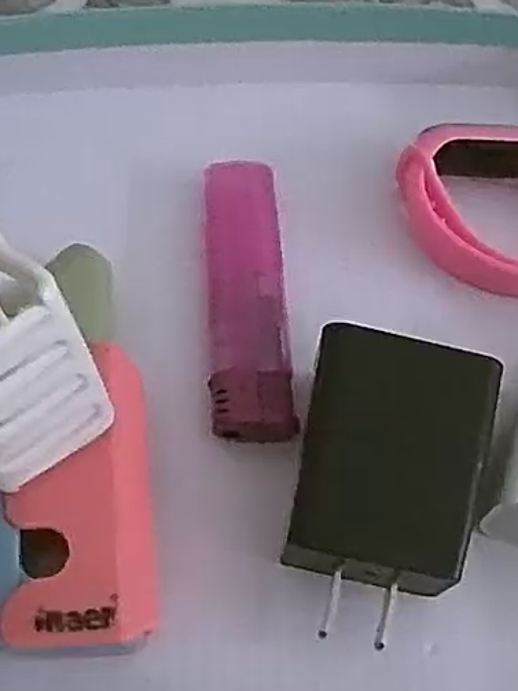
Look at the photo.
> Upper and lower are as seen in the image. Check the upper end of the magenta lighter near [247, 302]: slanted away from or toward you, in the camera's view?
Away.
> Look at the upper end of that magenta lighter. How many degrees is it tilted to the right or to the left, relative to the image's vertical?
Left by 4°.
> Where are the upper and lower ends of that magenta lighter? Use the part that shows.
[236, 161] and [257, 443]
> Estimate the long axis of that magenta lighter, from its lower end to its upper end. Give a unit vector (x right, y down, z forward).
[-0.07, -0.88, 0.47]
